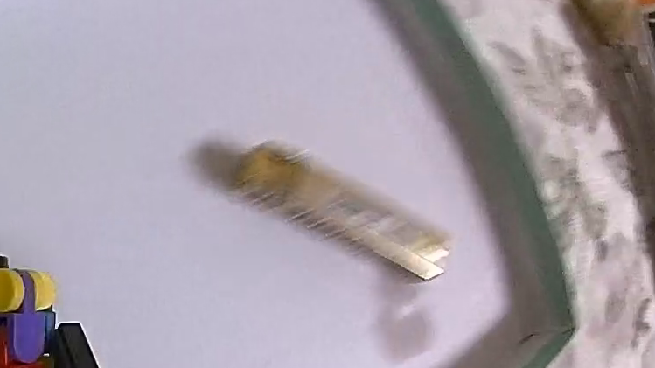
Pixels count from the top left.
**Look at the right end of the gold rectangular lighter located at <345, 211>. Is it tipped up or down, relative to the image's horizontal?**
down

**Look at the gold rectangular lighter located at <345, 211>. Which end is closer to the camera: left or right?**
left

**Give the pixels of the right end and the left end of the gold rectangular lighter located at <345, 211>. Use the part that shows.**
<445, 266> and <241, 160>

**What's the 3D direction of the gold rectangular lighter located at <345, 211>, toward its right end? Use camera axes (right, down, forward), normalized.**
(0.88, 0.41, 0.24)

